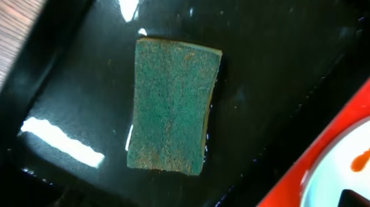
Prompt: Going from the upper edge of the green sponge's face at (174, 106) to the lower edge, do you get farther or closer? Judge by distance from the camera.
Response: Farther

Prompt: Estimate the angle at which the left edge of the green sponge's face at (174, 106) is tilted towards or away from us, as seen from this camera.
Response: 7 degrees away

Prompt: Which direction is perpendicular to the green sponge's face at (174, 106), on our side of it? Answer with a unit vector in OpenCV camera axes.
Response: (-0.07, 0.29, -0.95)

